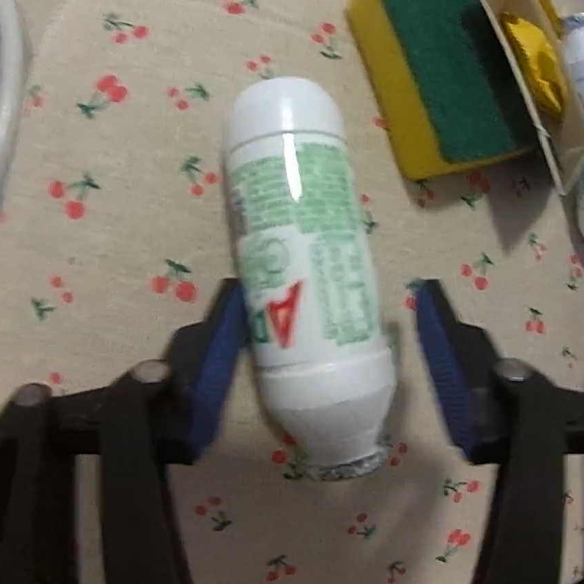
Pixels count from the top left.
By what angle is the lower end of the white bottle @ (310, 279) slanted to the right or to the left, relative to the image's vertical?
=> To the right by 12°.
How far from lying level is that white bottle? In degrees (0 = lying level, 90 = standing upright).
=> 3°.
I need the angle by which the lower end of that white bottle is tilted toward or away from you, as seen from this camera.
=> Toward me by 4°.
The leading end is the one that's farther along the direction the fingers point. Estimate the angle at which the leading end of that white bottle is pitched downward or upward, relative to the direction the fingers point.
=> Upward by 59°.
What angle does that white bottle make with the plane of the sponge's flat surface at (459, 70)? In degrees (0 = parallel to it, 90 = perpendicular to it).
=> 4°.
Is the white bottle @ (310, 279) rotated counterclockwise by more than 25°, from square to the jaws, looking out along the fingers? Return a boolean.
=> False
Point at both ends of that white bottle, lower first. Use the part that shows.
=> (354, 476) and (272, 79)
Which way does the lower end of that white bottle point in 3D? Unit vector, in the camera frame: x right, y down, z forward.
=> (0.19, 0.98, -0.04)
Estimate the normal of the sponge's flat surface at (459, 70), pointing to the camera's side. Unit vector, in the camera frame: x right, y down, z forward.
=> (0.25, -0.01, -0.97)
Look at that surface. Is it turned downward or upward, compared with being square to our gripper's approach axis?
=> Upward.
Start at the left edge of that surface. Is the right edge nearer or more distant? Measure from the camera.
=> More distant.
